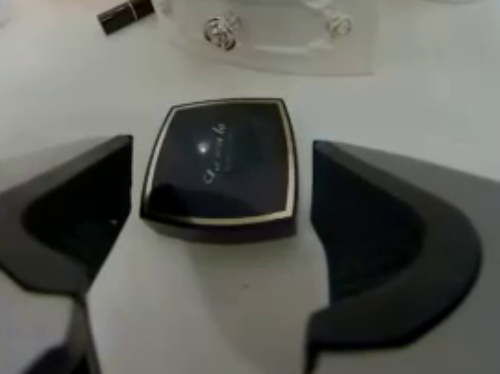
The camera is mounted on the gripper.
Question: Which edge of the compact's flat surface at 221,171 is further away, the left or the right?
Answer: left

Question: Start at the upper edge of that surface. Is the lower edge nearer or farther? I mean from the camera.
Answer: nearer

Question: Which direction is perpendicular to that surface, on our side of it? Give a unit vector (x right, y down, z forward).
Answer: x=-0.12, y=-0.42, z=-0.90

